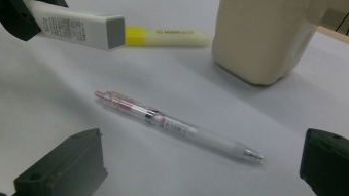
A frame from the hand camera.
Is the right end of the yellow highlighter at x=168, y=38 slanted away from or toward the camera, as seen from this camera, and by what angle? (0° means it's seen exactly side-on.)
Away from the camera by 6 deg.
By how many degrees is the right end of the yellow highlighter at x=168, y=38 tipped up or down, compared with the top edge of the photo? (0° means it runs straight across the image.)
Down by 1 deg.
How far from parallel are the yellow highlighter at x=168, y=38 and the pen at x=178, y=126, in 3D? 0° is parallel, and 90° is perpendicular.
32 deg.
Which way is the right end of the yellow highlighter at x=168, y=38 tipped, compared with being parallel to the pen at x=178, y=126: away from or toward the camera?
Away from the camera.
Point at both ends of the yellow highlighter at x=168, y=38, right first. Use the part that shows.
x=209, y=39 and x=125, y=37
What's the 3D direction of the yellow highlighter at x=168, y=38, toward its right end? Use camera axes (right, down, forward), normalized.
[0.99, -0.02, 0.13]
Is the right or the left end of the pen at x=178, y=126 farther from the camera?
The left end.
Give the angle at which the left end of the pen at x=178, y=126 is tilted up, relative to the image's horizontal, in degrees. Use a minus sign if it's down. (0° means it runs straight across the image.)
22
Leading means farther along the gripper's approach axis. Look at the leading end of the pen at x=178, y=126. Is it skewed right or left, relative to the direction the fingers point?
Left.
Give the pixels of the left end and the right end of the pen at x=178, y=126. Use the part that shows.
x=95, y=92 and x=262, y=160
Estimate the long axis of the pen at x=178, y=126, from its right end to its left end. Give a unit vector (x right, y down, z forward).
[-0.90, -0.34, 0.28]
